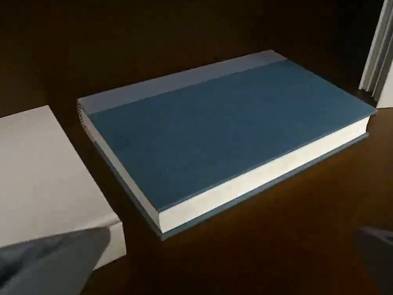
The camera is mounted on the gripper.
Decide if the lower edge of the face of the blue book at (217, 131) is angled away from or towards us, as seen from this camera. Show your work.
Normal (right, down, forward): [0.04, -0.77, -0.64]
Result: Towards.
